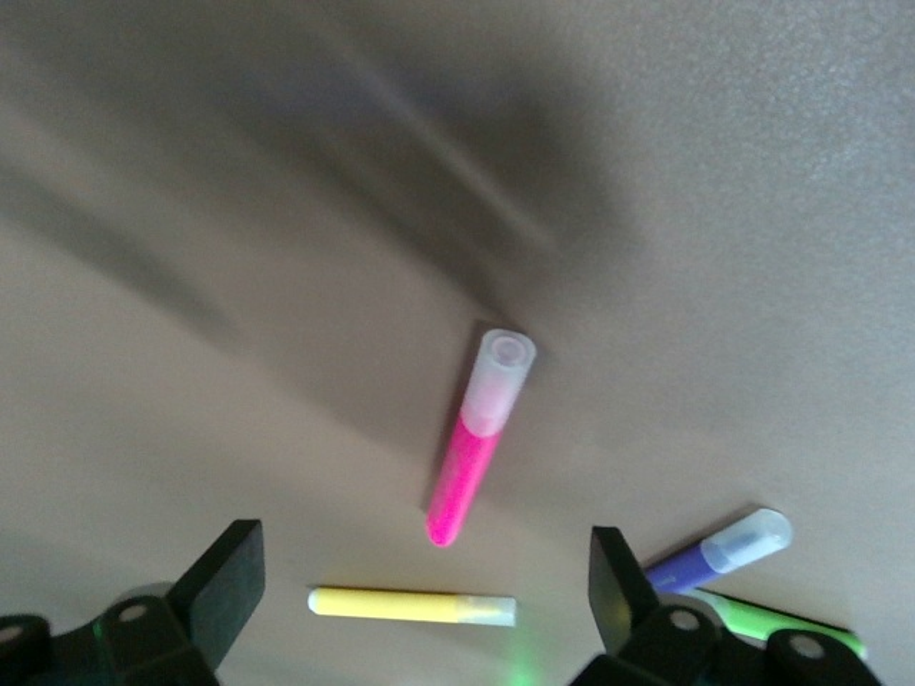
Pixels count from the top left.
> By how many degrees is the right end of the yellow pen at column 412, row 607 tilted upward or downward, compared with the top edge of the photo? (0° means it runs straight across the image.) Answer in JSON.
{"direction": "down", "degrees": 4}
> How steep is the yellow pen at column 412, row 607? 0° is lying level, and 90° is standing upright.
0°.
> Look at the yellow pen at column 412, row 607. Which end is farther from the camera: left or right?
The left end.
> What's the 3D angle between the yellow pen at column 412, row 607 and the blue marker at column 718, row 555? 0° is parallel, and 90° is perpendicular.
57°.
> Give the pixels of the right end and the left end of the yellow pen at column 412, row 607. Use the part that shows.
column 515, row 613 and column 307, row 600
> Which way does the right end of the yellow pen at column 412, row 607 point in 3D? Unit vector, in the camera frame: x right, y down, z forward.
[0.98, -0.03, -0.20]
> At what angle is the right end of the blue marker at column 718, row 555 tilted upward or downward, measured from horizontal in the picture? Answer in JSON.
{"direction": "up", "degrees": 26}
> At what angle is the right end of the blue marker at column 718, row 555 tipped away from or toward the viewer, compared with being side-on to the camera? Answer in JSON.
{"direction": "toward", "degrees": 39}
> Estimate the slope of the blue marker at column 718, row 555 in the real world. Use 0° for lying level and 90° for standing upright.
2°.
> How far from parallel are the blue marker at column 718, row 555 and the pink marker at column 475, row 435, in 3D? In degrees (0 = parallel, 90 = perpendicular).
14°.
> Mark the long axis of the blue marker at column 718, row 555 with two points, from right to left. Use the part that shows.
column 788, row 522 and column 652, row 587
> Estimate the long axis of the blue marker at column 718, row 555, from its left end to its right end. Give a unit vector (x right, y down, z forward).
[0.39, -0.61, -0.69]
